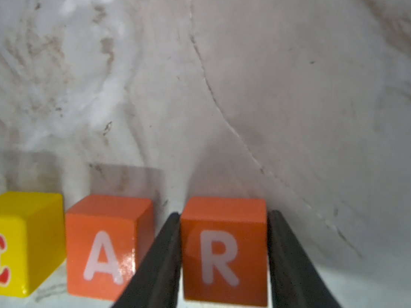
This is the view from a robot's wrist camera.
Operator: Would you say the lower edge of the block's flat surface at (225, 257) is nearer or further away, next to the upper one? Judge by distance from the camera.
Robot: Further away.
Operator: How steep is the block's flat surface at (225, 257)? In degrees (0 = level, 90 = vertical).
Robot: 7 degrees.
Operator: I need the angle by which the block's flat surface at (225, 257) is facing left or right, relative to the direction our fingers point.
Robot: Left by 1 degree.
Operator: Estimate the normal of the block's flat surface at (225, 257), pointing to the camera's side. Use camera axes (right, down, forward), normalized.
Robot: [-0.11, 0.30, -0.95]
